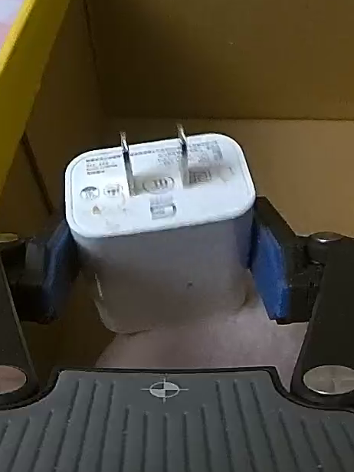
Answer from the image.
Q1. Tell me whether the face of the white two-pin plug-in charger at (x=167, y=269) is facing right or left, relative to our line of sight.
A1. Right.

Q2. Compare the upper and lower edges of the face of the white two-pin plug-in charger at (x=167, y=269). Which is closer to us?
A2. The upper edge.

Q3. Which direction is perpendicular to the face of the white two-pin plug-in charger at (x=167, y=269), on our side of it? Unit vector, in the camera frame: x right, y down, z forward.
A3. (0.16, 0.79, -0.60)

